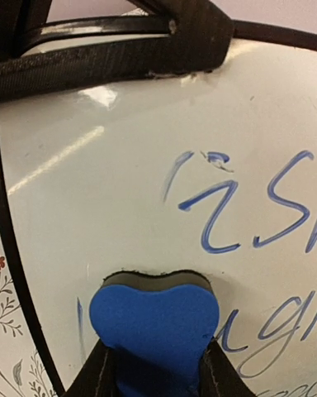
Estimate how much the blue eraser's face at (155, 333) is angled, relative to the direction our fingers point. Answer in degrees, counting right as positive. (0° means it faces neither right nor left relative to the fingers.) -5
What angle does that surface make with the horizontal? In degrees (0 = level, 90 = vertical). 29°
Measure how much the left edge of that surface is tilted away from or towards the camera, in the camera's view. Away by 5°
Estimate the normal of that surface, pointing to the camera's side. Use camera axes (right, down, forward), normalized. x=-0.07, y=0.00, z=-1.00
